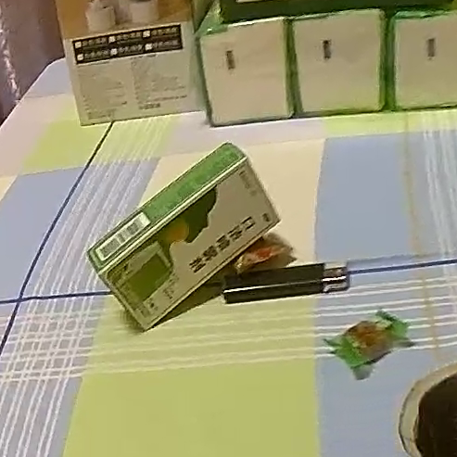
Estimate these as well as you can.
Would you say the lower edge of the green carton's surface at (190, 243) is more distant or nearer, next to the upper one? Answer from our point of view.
More distant

